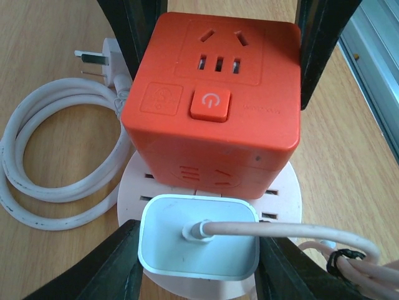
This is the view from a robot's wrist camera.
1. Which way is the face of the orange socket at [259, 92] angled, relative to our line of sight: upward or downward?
Upward.
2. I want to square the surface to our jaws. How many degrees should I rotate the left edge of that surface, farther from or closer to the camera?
Turn it 2 deg closer to the camera.
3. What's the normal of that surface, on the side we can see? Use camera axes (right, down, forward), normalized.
x=-0.04, y=-0.42, z=-0.91
